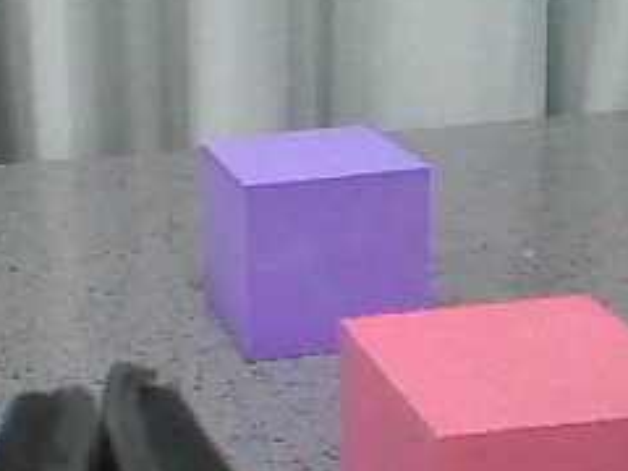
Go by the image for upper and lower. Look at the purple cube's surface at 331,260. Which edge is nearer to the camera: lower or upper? Upper.
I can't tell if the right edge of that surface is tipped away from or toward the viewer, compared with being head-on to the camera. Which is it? Away.
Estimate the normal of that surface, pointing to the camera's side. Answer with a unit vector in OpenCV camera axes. x=0.30, y=0.31, z=-0.90
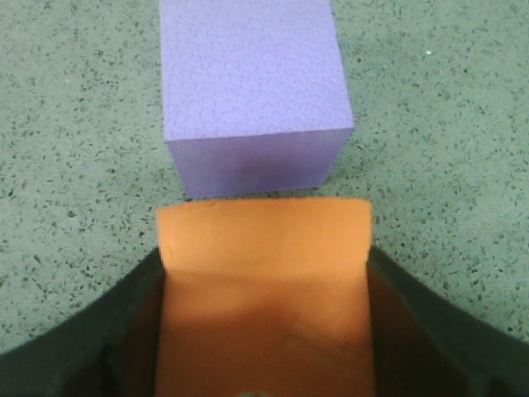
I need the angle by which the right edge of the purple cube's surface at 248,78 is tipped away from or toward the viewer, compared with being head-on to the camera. Away by 1 degree.
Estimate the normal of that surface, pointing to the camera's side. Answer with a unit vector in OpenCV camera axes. x=0.05, y=-0.31, z=-0.95
